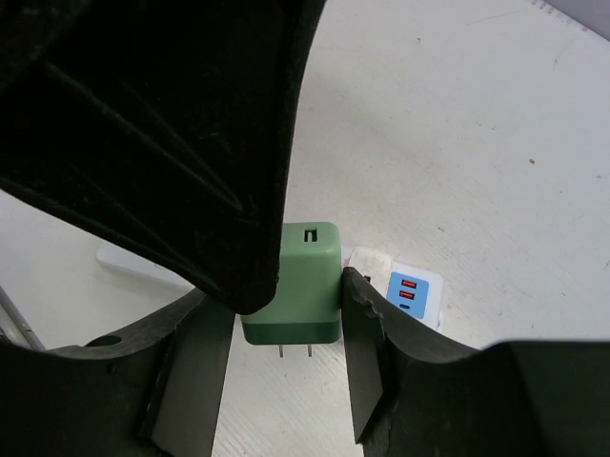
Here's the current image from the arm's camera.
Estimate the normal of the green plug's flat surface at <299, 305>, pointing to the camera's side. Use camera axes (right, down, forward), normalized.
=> (-0.02, 0.42, -0.91)
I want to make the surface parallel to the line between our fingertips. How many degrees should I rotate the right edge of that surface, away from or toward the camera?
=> turn it away from the camera by 1°
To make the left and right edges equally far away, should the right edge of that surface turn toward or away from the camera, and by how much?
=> turn it away from the camera by 2°
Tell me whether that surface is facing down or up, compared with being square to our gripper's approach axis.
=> up
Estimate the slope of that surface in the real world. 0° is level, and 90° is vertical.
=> 47°
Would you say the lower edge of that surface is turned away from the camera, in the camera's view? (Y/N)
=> Y
